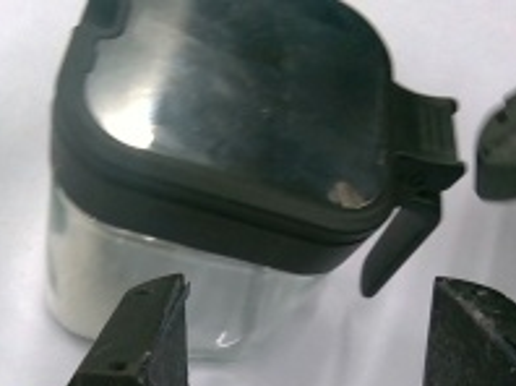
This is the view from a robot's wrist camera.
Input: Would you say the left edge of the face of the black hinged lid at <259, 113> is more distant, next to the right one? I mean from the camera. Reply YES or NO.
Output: NO
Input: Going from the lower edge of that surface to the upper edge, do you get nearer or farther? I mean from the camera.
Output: farther
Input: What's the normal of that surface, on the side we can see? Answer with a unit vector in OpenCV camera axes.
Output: (0.31, -0.57, -0.76)
